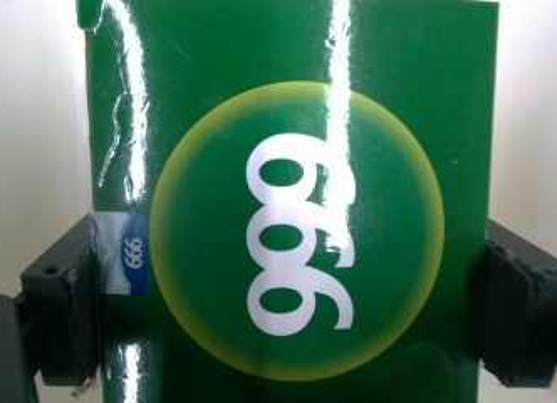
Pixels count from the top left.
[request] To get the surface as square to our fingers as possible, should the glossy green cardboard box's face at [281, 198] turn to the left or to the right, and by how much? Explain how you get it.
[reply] Normal (right, down, forward): x=0.11, y=0.11, z=-0.99
Fingers: x=-0.08, y=-0.31, z=0.95
Result: turn it left by 1 degree
